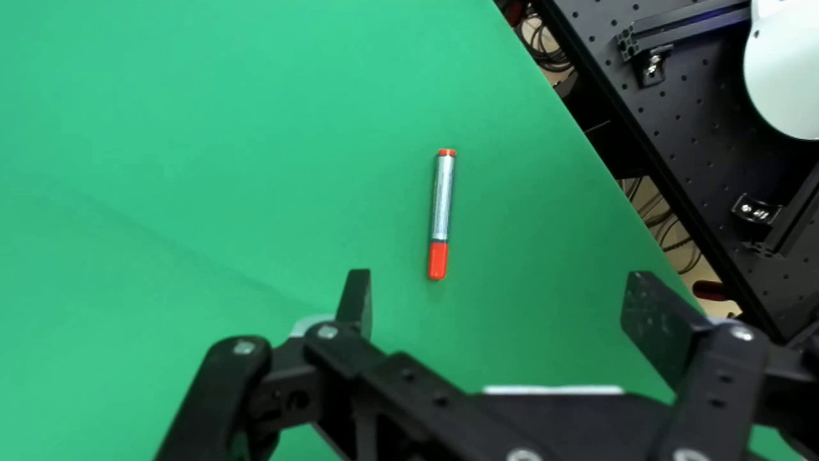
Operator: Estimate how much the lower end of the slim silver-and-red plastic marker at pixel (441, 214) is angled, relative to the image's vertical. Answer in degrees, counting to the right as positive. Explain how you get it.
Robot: Ends: lower (437, 280); upper (446, 148)
Result: -4
